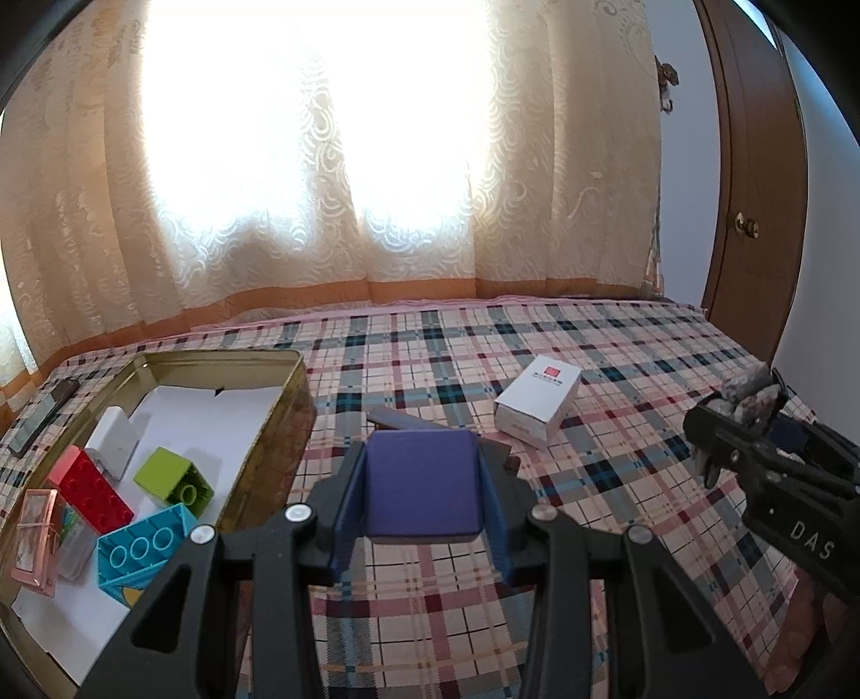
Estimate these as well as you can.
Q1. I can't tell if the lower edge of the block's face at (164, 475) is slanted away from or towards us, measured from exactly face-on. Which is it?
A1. Towards us.

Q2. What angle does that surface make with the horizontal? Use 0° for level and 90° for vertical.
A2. 1°.

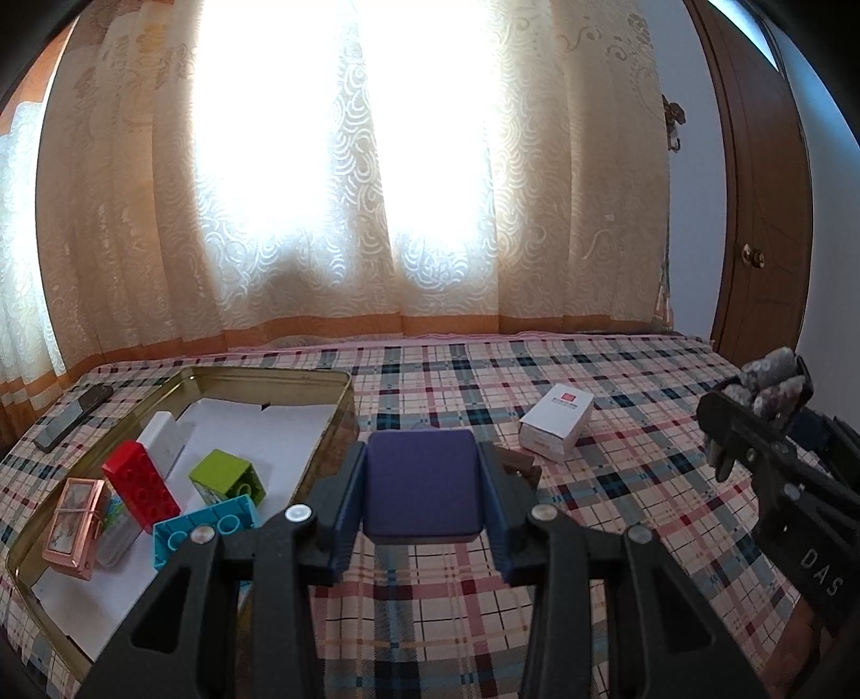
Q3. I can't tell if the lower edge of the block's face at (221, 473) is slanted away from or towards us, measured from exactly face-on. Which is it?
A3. Towards us.

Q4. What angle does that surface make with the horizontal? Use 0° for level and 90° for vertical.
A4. 1°.

